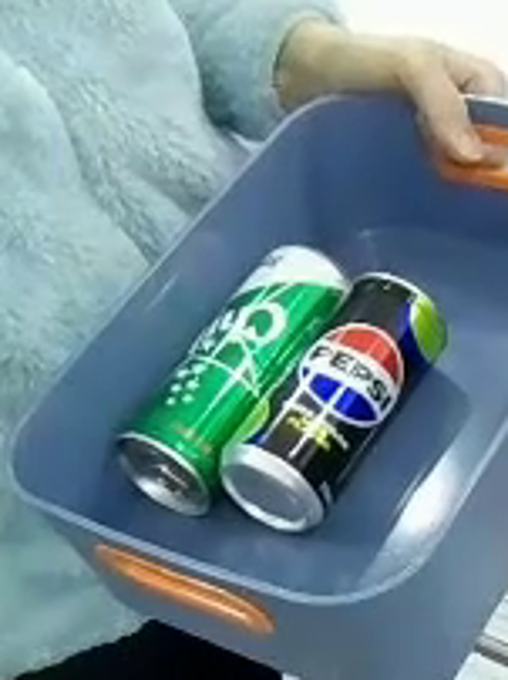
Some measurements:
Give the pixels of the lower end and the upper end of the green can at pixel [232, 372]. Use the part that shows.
[143, 492] and [322, 253]

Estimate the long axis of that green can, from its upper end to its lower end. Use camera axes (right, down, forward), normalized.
x=-0.53, y=0.72, z=-0.44

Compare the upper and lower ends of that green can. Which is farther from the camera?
Upper

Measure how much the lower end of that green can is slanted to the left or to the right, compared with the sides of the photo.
Left by 37°

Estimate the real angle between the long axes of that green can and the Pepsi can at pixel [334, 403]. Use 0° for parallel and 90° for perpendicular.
2°

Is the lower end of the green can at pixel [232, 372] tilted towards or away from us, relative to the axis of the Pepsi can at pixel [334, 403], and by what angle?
0°

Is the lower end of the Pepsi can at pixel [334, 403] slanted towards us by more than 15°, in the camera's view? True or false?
True

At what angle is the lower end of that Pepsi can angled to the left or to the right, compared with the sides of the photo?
Left by 38°

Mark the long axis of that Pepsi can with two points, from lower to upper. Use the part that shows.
[249, 514] and [421, 292]

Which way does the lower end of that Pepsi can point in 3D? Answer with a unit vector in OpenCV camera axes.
x=-0.56, y=0.69, z=-0.45

